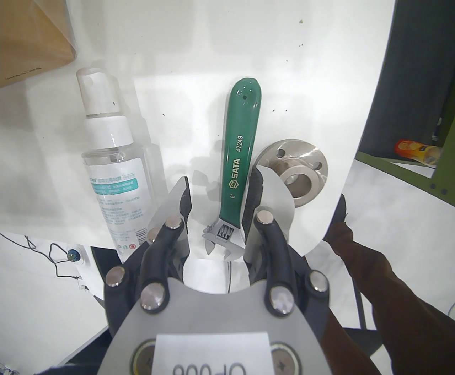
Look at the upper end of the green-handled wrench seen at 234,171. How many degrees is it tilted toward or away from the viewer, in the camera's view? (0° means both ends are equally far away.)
24 degrees toward the viewer
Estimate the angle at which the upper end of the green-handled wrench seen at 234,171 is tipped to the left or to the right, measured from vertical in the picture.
9 degrees to the right
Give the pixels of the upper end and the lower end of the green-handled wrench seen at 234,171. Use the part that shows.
249,78 and 219,259
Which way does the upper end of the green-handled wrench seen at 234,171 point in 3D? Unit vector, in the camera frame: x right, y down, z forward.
x=0.14, y=-0.90, z=-0.41
